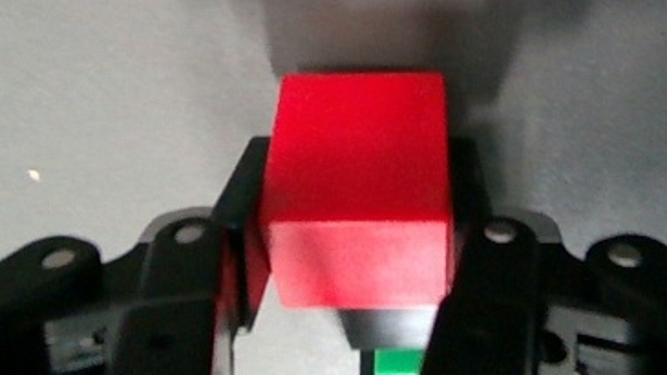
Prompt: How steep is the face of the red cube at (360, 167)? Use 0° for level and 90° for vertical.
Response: 88°

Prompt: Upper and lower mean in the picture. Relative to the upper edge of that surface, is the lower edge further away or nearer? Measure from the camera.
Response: Nearer

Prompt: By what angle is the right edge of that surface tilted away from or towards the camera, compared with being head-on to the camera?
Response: 3° towards

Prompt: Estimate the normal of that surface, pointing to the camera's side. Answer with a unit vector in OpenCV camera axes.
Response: (-0.07, -0.51, -0.86)

